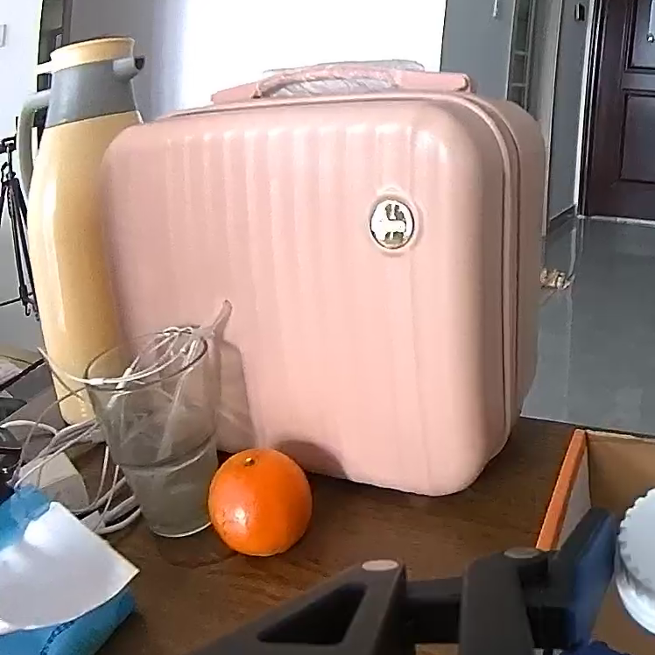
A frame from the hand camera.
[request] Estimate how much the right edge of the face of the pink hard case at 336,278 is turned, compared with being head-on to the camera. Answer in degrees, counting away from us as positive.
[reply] -32
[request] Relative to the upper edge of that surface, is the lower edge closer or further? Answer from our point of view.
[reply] Further
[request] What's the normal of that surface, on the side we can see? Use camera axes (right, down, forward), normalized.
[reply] [-0.51, 0.36, -0.78]
